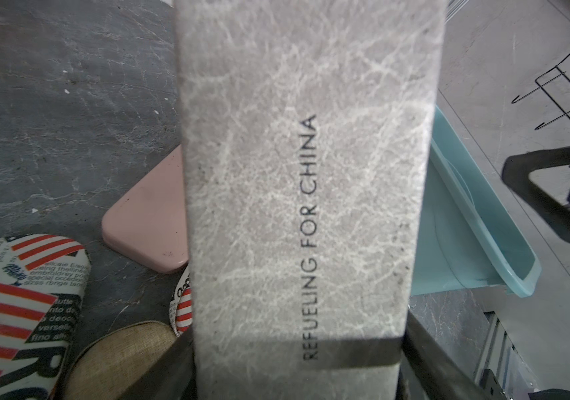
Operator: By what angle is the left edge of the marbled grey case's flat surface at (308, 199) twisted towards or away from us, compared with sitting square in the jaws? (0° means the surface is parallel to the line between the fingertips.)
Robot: towards us by 2°
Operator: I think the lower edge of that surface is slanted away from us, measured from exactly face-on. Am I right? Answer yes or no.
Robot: yes
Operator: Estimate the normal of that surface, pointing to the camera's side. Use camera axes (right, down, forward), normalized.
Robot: [-0.04, 0.22, -0.97]
